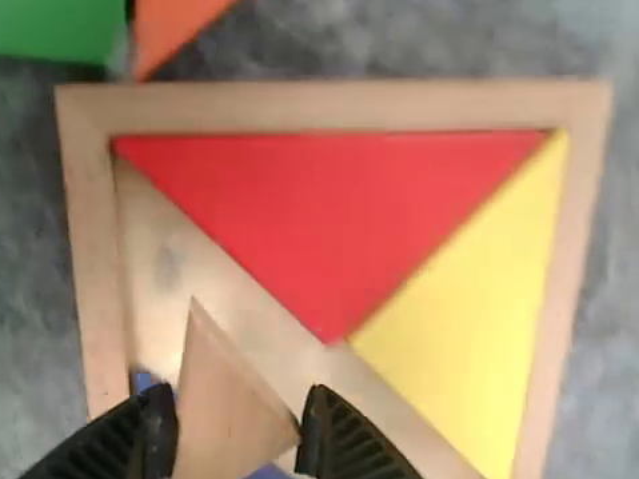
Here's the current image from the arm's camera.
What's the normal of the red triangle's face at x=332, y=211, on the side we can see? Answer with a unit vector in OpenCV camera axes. (0.29, 0.21, -0.93)
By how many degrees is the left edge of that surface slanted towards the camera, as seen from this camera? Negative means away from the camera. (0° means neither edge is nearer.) 18
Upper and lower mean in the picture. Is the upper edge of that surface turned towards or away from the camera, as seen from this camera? Towards.
